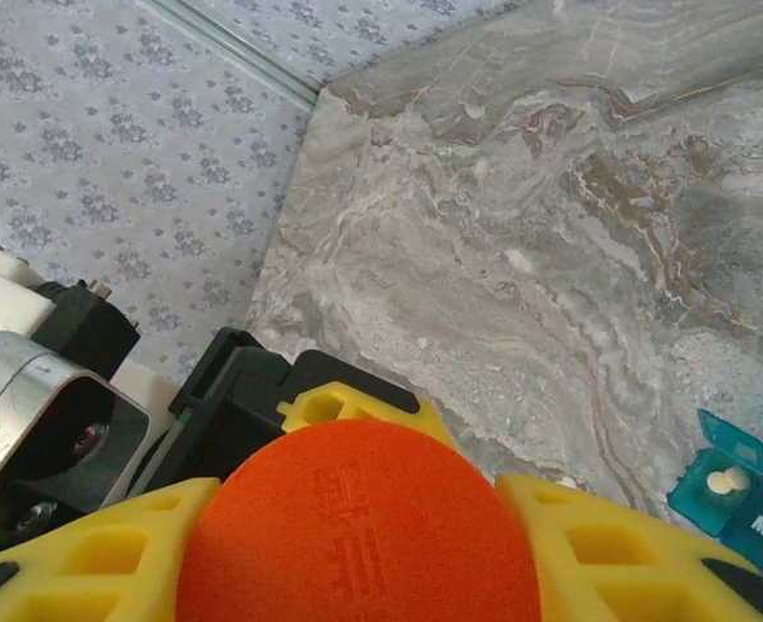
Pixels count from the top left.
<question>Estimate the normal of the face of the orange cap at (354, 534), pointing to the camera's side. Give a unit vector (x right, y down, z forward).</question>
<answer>x=0.04, y=-0.59, z=-0.80</answer>
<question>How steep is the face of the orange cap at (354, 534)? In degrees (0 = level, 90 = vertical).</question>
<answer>49°</answer>
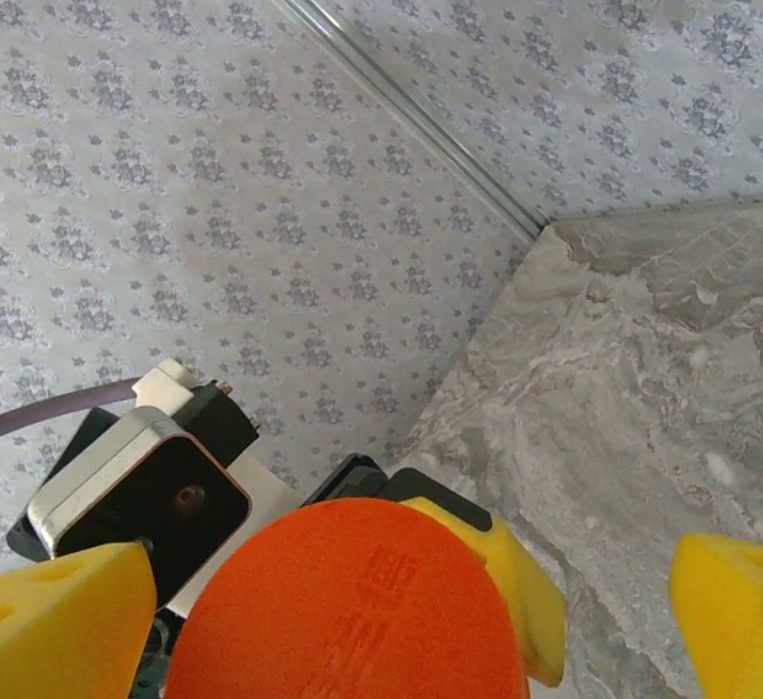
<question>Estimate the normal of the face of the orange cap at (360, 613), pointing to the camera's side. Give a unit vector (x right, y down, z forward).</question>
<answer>x=-0.06, y=-0.68, z=-0.73</answer>
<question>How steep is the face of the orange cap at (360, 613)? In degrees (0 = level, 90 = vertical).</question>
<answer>47°</answer>
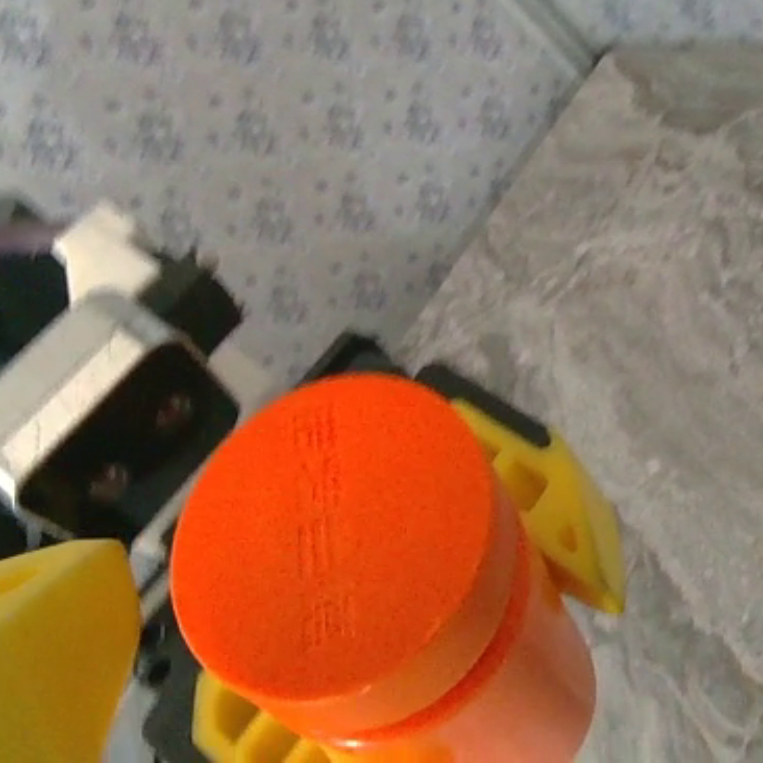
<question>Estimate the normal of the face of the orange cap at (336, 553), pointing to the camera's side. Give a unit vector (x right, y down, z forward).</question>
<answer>x=-0.30, y=-0.53, z=-0.79</answer>
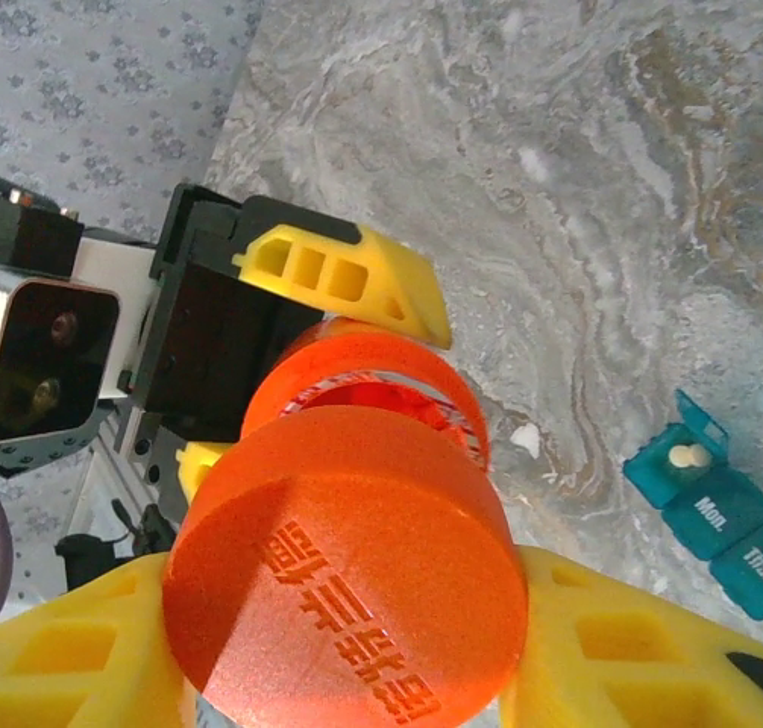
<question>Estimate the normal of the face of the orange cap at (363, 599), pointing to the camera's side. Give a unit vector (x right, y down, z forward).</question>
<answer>x=0.01, y=0.34, z=-0.94</answer>
